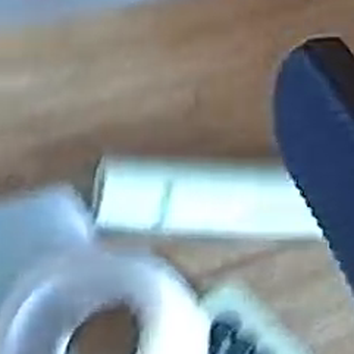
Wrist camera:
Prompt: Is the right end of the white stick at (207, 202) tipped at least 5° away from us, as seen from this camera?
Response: Yes

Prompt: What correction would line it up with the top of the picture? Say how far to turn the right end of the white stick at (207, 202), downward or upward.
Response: Turn it upward by 3°

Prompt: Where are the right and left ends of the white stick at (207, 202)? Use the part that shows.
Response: (322, 207) and (91, 193)

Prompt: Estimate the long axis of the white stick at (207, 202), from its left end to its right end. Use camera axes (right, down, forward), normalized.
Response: [0.95, 0.10, 0.29]

